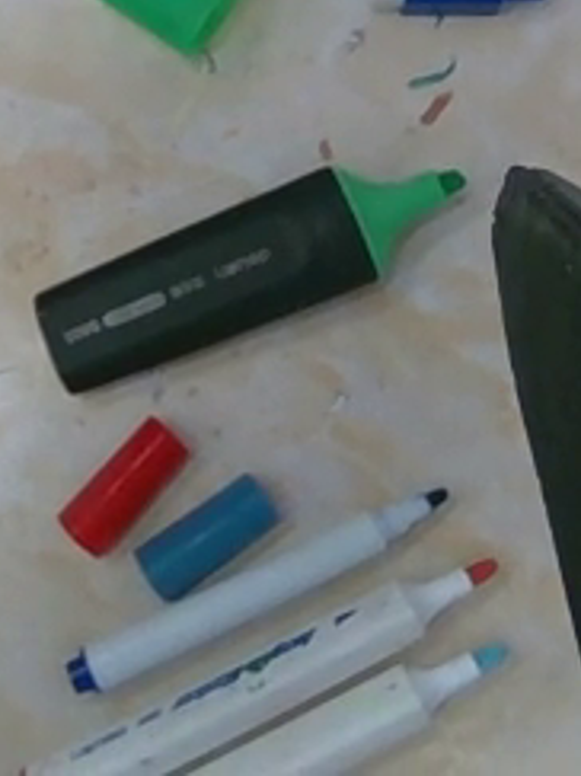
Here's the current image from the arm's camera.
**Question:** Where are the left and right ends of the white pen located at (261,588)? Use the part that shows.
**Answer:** (70,684) and (447,494)

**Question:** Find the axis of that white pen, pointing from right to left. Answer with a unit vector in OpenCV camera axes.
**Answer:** [-0.90, 0.44, -0.08]

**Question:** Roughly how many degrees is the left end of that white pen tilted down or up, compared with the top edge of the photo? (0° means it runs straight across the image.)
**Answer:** 27 deg down.

